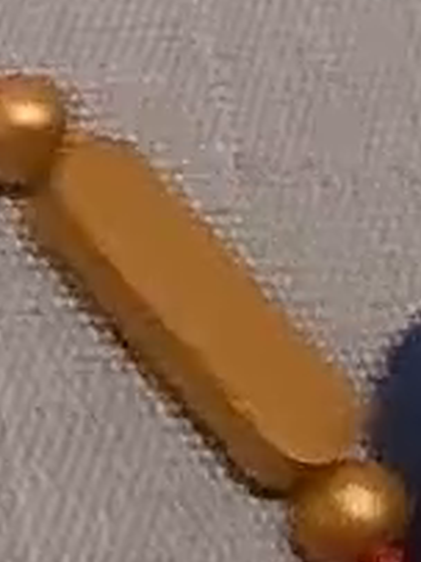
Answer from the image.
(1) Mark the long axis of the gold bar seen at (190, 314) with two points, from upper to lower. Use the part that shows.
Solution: (49, 155) and (330, 472)
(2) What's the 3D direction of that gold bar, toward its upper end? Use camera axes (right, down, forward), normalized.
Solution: (-0.66, -0.73, 0.19)
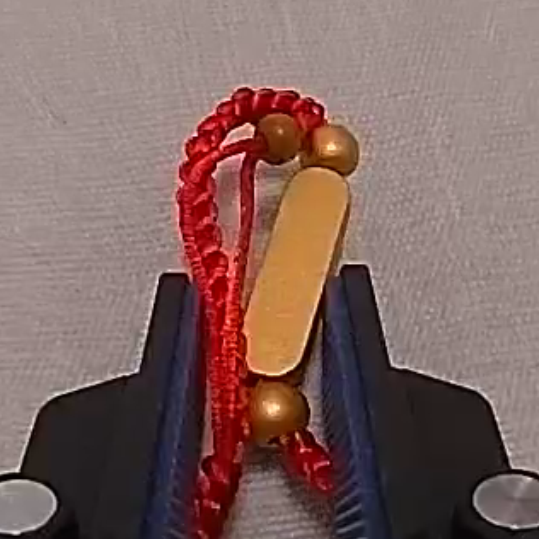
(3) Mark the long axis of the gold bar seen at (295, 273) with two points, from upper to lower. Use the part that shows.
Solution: (326, 169) and (263, 377)
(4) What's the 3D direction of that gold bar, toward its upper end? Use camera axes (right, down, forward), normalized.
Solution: (0.26, -0.84, 0.47)
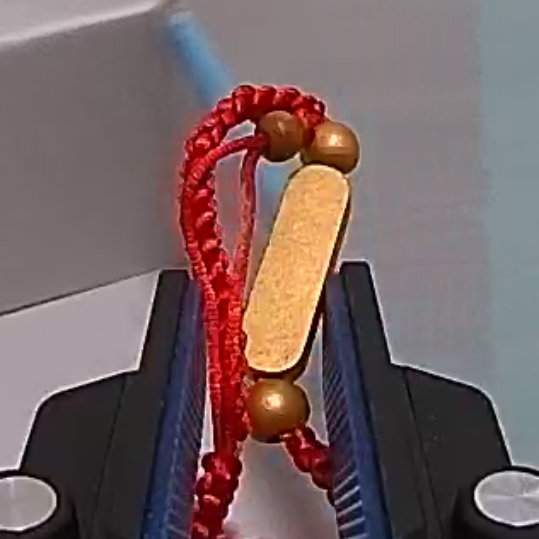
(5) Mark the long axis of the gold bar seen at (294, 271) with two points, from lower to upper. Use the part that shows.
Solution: (266, 377) and (321, 165)
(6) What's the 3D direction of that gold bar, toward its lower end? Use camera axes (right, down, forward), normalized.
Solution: (-0.22, 0.80, -0.56)
